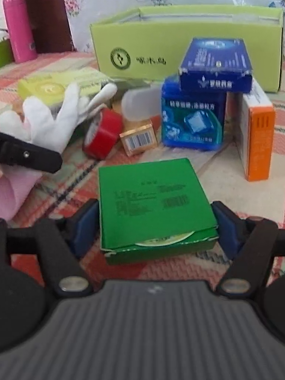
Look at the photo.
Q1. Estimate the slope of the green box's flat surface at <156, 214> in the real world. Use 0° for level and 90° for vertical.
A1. 4°

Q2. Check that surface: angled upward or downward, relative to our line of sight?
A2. up

